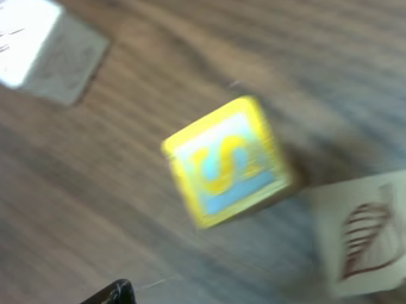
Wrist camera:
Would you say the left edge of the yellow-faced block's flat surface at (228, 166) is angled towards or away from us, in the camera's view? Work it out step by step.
Normal (right, down, forward): [-0.34, -0.09, -0.94]
Result: Away.
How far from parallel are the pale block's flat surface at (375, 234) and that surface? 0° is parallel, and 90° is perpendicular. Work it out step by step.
Normal (right, down, forward): [-0.34, -0.09, -0.94]
Other normal: [-0.34, -0.09, -0.94]
Result: 0 degrees.
